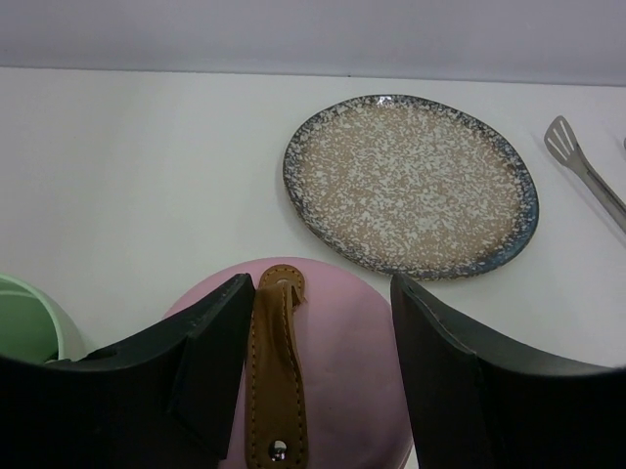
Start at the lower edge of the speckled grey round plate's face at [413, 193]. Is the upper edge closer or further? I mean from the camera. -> Further.
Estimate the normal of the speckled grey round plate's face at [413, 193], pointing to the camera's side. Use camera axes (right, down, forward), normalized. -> [0.05, -0.59, -0.81]
